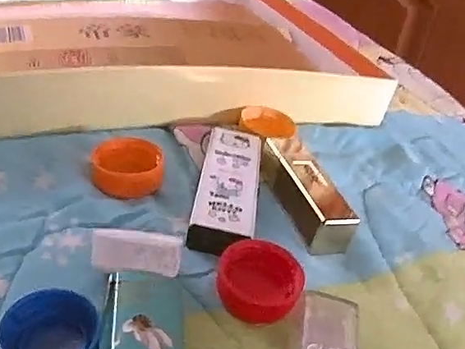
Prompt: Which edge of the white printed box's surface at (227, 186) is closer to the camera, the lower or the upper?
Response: Lower.

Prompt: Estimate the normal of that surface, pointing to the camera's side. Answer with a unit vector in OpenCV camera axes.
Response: (0.20, -0.81, -0.55)

